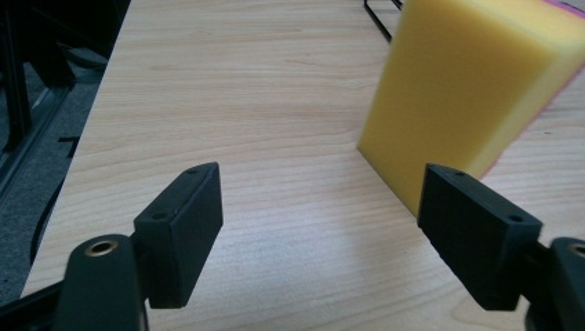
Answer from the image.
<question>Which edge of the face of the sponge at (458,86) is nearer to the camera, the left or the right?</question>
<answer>Right.</answer>
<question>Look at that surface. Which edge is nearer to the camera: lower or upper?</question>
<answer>Upper.</answer>
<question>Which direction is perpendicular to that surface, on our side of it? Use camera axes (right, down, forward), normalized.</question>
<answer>(-0.88, 0.33, -0.36)</answer>
